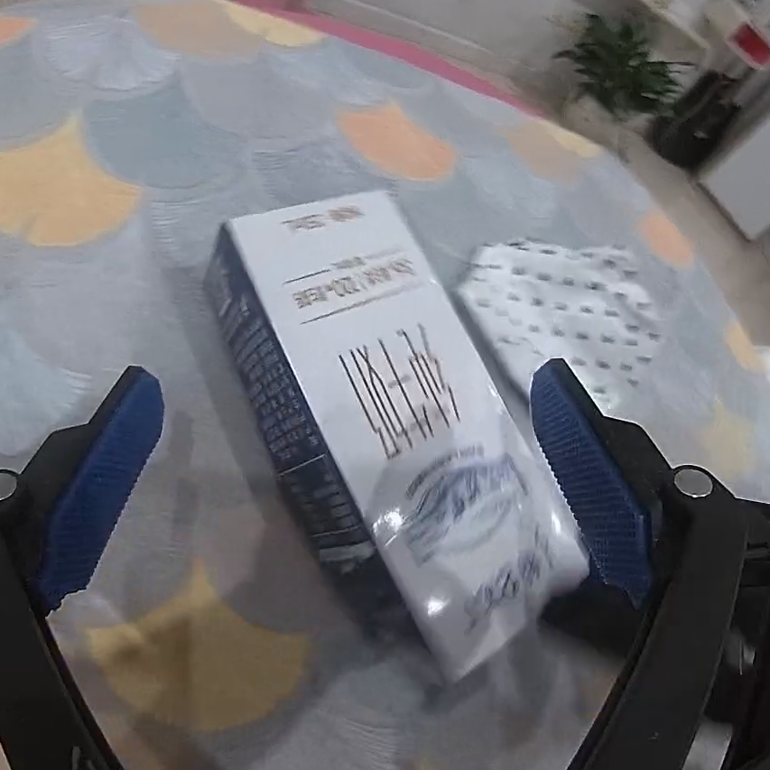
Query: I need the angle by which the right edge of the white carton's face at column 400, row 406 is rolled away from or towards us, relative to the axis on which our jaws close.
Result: away from us by 21°
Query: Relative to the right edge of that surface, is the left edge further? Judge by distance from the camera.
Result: nope
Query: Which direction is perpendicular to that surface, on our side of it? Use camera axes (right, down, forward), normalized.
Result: (0.43, -0.29, -0.86)
